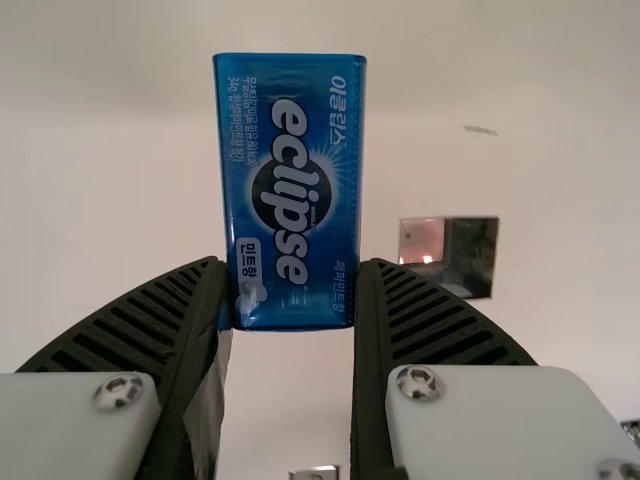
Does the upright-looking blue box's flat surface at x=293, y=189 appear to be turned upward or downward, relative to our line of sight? downward
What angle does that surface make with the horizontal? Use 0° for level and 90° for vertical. 6°
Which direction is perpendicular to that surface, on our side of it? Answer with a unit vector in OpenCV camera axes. (0.05, 0.27, -0.96)
